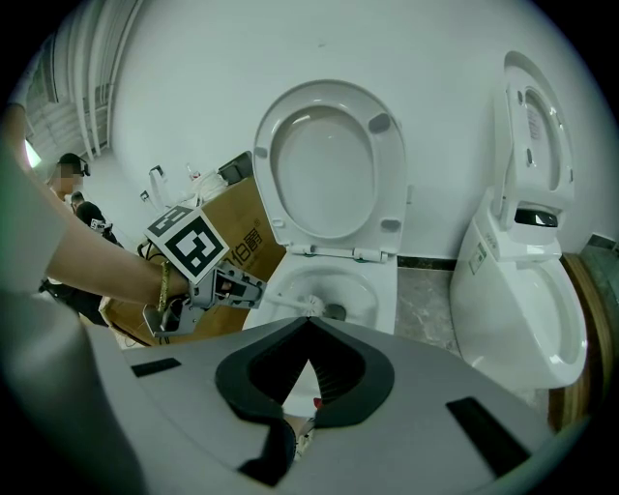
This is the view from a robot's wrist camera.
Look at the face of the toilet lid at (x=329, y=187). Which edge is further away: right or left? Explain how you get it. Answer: Normal (right, down, forward): (-0.40, 0.55, -0.73)
Result: Left
